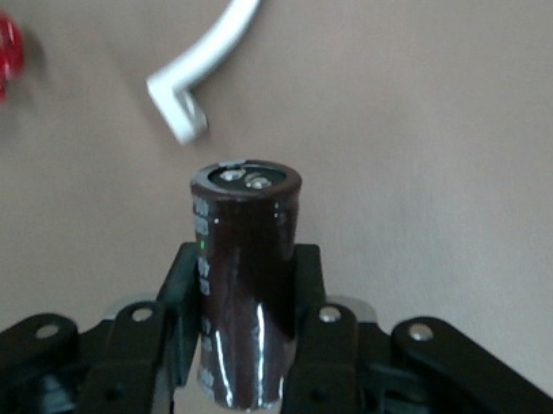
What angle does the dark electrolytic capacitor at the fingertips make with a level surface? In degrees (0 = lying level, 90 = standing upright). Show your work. Ends: upper x=243, y=160; lower x=248, y=409
Axis, lower to upper (right, down, forward): x=-0.01, y=-0.93, z=-0.36
Up: x=0.02, y=0.39, z=-0.92
Result: 2 degrees.
